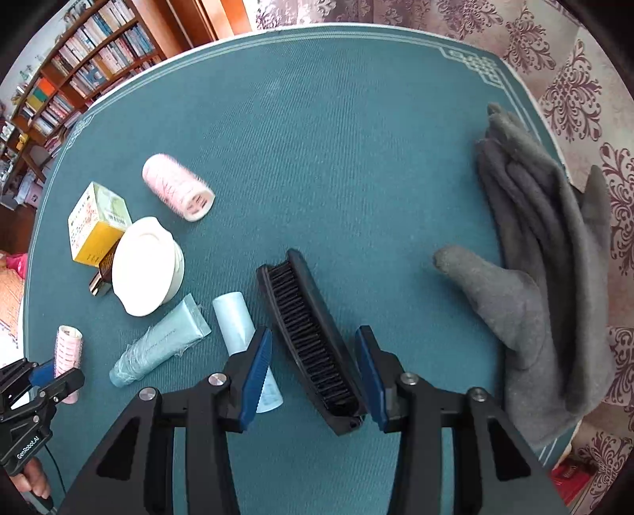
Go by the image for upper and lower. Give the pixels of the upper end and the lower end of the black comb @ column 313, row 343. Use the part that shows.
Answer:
column 275, row 254 and column 354, row 430
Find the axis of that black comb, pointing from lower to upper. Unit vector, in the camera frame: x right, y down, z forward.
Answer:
(-0.41, -0.87, 0.27)
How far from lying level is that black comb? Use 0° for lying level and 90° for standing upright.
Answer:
2 degrees
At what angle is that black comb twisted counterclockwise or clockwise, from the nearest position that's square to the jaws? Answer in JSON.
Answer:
{"direction": "counterclockwise", "degrees": 27}
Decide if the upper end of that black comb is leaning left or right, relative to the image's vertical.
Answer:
Left
